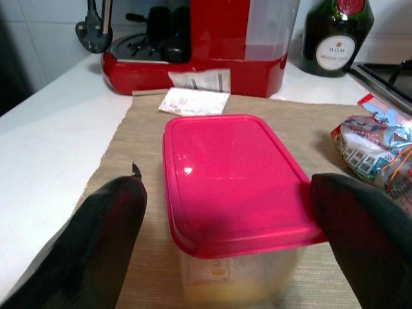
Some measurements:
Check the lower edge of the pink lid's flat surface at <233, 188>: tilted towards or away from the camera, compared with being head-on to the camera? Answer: towards the camera
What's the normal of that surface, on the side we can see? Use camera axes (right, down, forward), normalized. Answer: (0.01, -0.81, -0.58)
